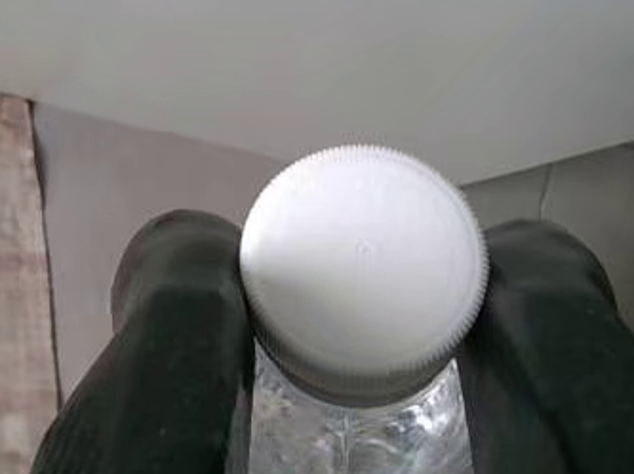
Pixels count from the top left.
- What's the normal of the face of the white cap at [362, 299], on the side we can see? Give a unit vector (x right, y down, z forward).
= (-0.05, 0.04, -1.00)
